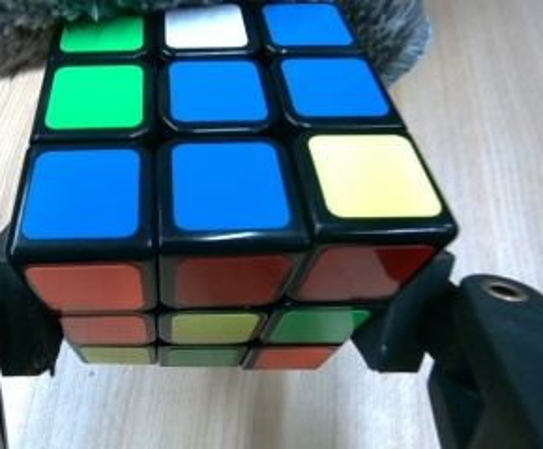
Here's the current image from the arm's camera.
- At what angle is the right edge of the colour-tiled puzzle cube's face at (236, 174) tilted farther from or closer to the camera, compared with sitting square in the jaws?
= 1 deg closer.
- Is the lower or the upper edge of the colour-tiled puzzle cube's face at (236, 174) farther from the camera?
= Upper.
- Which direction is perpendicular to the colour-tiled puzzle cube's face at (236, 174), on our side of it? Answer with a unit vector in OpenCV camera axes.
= [0.19, -0.47, -0.86]
